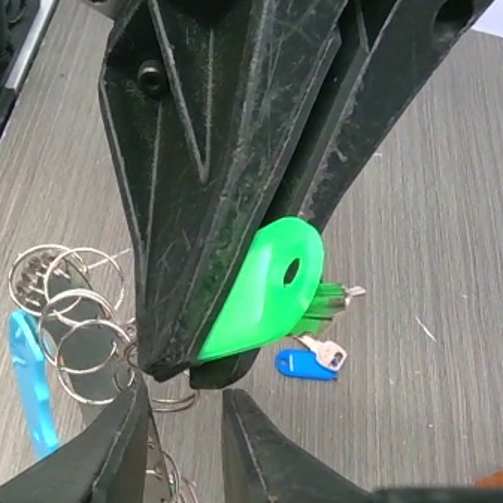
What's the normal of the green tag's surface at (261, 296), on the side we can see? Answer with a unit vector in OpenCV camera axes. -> (-0.75, -0.31, -0.59)
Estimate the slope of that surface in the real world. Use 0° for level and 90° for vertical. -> 64°
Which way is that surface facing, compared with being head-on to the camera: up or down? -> up
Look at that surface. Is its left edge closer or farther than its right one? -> farther
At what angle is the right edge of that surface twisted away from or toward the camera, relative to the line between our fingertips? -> toward by 53°
